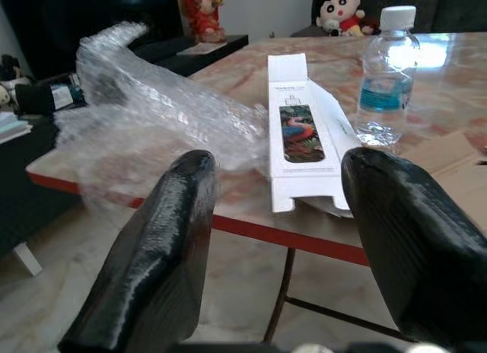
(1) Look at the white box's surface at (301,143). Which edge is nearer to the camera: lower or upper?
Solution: lower
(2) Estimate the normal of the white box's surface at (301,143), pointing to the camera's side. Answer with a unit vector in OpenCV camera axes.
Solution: (-0.08, -0.83, -0.55)
